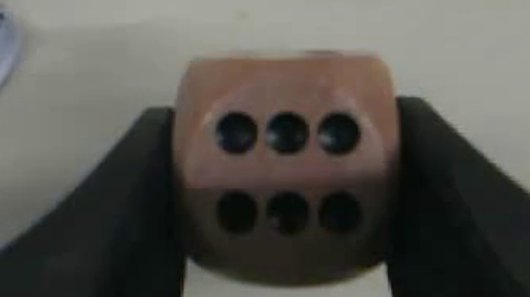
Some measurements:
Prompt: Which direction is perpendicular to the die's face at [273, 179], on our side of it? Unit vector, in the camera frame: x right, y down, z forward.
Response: [0.07, 0.33, -0.94]

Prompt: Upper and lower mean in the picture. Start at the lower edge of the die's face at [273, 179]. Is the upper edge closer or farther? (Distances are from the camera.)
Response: closer

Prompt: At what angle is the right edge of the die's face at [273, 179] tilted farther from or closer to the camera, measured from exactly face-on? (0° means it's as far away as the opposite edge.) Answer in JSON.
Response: {"direction": "farther", "degrees": 5}

